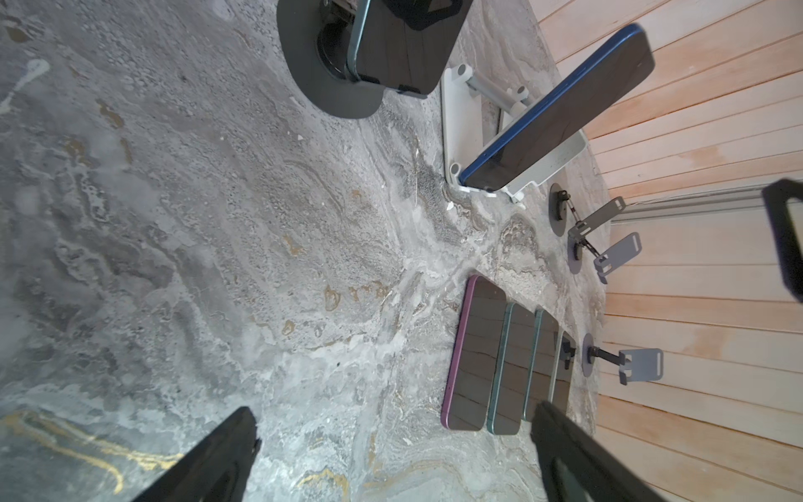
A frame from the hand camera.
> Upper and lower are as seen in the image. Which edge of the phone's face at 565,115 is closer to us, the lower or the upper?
Upper
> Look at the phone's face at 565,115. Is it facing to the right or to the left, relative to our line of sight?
Right
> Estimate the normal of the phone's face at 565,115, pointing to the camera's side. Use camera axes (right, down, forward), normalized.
x=0.32, y=0.89, z=-0.32
